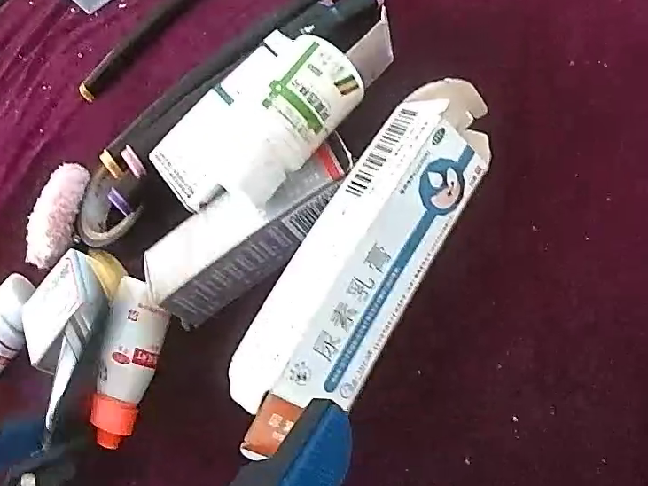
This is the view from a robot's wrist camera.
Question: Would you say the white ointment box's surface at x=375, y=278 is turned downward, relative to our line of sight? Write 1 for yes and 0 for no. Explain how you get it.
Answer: Normal (right, down, forward): (0.37, 0.13, -0.92)
Result: 1

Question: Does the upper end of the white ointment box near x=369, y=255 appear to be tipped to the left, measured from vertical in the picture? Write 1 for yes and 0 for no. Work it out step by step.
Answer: Ends: upper x=477, y=88; lower x=272, y=427
Result: 0

